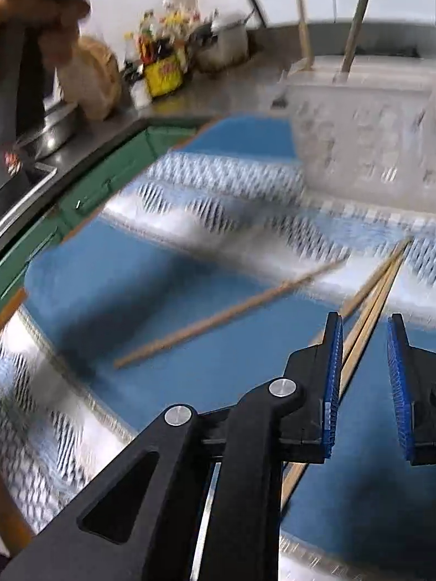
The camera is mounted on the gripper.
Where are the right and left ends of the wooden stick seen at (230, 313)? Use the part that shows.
(348, 258) and (114, 366)
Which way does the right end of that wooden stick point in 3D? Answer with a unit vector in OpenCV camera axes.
[0.91, -0.41, -0.10]
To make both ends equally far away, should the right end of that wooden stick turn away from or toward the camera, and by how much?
turn it 7° away from the camera
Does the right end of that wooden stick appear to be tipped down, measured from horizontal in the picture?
no
